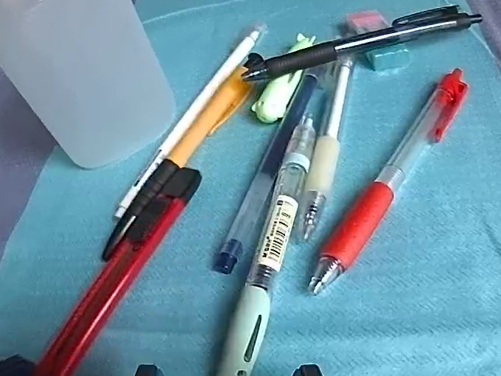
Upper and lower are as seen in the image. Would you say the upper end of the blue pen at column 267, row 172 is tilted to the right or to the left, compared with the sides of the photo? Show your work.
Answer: Ends: upper column 312, row 72; lower column 222, row 273
Result: Right.
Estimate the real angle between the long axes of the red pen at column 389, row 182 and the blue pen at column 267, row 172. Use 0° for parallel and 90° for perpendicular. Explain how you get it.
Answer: Ends: upper column 463, row 72; lower column 309, row 290
Axis, lower to upper (right, down, forward): x=0.61, y=-0.66, z=0.43
Other ends: upper column 312, row 72; lower column 222, row 273
Other axis, lower to upper: x=0.36, y=-0.78, z=0.52
Result: 17 degrees.
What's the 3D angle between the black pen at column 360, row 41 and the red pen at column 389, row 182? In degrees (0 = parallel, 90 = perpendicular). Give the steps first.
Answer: Ends: right column 480, row 11; left column 243, row 80
Axis, left to right (right, down, forward): x=0.93, y=-0.37, z=0.05
Other ends: upper column 463, row 72; lower column 309, row 290
Other axis, lower to upper: x=0.61, y=-0.66, z=0.43
Result: 33 degrees.
